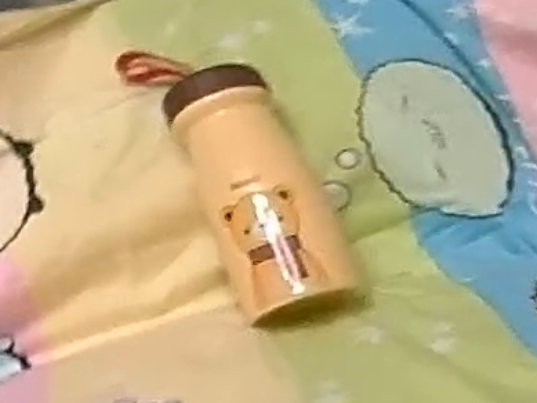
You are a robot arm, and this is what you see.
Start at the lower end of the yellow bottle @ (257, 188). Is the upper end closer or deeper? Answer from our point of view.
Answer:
deeper
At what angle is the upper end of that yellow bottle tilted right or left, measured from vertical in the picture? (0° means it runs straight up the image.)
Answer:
left by 23°
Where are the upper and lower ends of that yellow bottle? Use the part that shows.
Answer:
(202, 68) and (305, 312)
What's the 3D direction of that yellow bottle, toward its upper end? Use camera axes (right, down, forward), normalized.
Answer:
x=-0.32, y=-0.87, z=0.37
